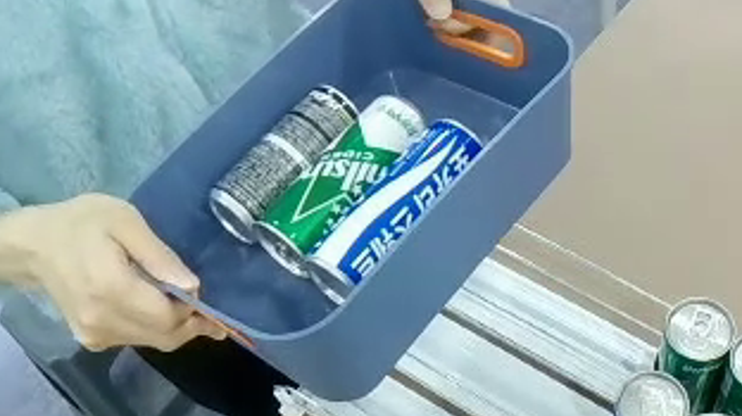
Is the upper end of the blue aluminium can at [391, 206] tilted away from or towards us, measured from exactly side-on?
Away from us.
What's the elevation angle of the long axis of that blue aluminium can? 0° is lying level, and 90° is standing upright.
2°.
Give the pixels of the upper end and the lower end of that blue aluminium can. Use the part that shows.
[466, 127] and [317, 286]
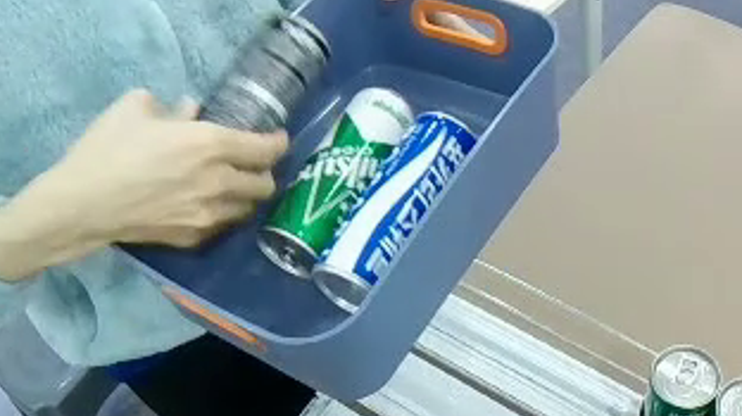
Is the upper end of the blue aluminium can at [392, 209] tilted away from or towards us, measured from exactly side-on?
Away from us.
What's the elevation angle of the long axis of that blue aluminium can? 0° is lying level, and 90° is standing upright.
3°.
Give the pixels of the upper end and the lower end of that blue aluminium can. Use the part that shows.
[455, 119] and [332, 301]
